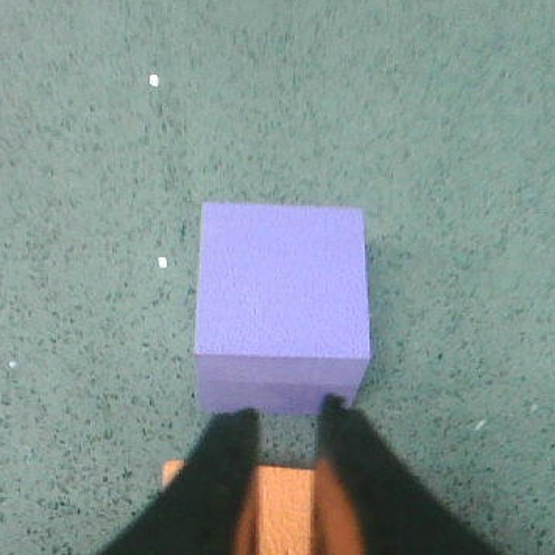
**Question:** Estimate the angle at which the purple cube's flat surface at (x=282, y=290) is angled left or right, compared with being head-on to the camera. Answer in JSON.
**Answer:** {"direction": "right", "degrees": 2}

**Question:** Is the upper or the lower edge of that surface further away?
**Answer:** upper

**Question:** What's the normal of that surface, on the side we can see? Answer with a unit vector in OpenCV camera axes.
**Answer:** [0.03, -0.47, -0.88]

